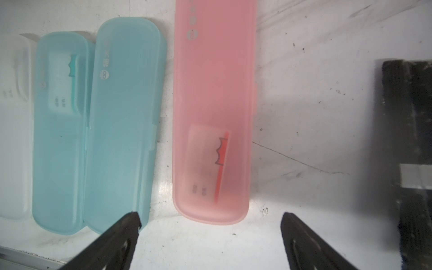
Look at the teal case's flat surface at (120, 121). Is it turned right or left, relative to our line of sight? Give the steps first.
Normal (right, down, forward): x=-0.13, y=0.02, z=-0.99
Result: left

